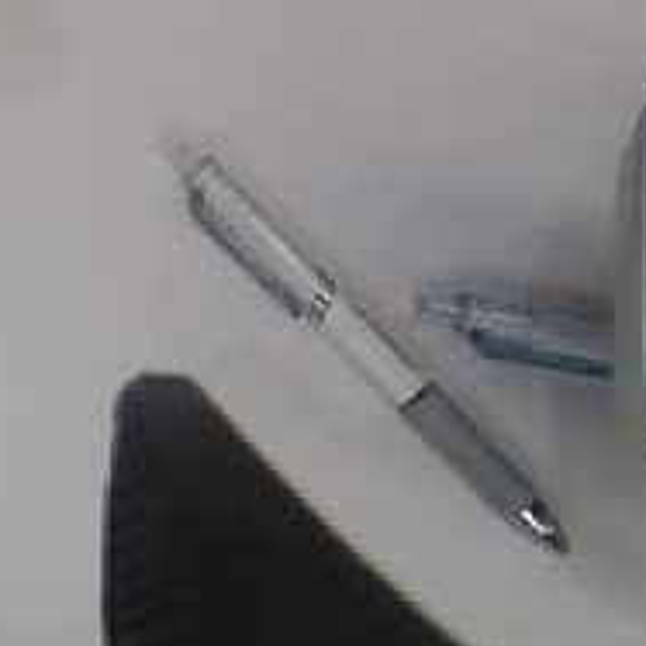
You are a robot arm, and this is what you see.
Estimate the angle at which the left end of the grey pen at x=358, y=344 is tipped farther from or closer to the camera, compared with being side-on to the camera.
7 degrees closer
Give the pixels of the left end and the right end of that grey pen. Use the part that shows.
x=168, y=159 and x=570, y=549
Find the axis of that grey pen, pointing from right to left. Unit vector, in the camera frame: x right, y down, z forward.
(-0.70, -0.70, -0.10)
